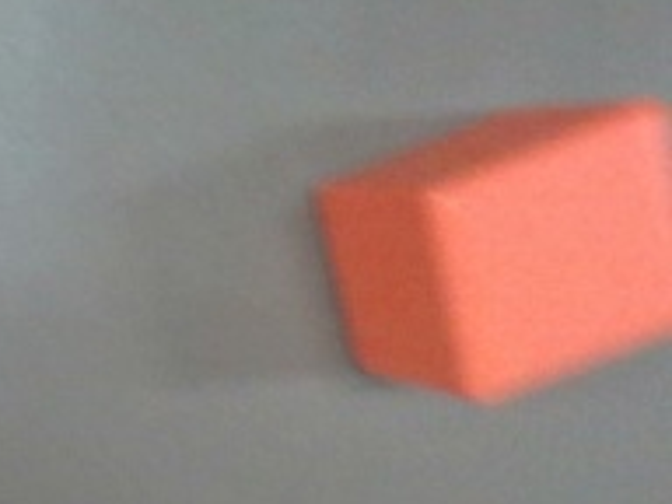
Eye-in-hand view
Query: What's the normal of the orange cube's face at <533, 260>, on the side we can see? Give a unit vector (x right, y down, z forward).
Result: x=0.48, y=0.09, z=-0.87
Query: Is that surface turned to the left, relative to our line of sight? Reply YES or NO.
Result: NO
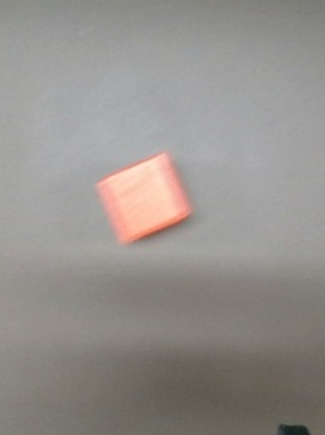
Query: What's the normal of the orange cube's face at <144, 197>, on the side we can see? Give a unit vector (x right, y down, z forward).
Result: x=-0.01, y=0.03, z=-1.00
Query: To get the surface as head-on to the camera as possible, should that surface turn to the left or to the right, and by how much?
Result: turn it 2 deg to the right
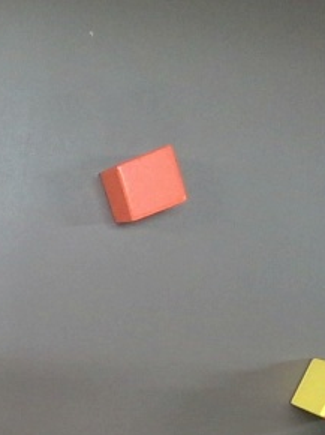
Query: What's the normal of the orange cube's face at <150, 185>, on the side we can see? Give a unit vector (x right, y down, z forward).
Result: x=0.38, y=-0.02, z=-0.92
